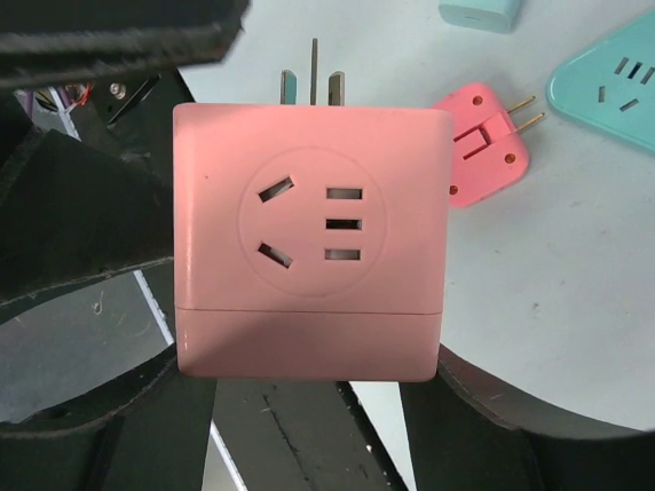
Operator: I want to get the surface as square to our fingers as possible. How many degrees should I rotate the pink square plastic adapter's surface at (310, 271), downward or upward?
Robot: Turn it down by 43°
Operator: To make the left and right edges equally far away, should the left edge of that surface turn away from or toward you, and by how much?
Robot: 0°
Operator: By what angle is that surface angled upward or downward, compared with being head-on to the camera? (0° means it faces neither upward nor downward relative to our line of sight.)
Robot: Down by 7°
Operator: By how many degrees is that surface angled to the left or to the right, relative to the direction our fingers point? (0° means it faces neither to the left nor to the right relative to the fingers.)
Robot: Right by 1°
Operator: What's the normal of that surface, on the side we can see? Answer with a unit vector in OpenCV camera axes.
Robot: [0.04, 0.06, -1.00]
